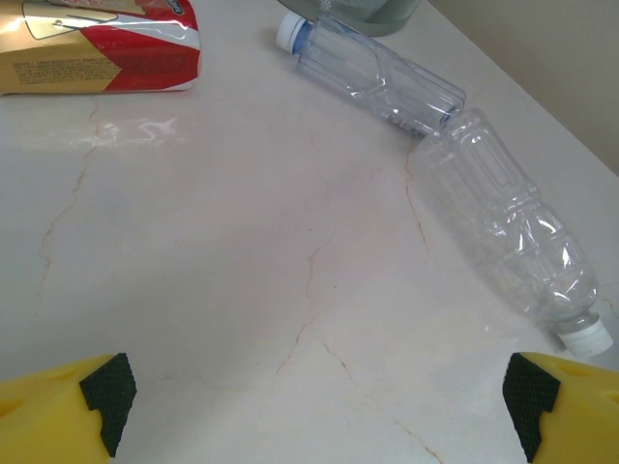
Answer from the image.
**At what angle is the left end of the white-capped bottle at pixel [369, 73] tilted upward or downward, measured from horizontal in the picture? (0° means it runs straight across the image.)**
30 deg up

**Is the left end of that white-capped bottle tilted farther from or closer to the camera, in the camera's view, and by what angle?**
4 deg farther

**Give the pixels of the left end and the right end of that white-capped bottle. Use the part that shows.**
[281, 23] and [453, 121]

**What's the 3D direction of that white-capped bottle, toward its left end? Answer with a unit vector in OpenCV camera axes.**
(-0.87, -0.49, 0.00)

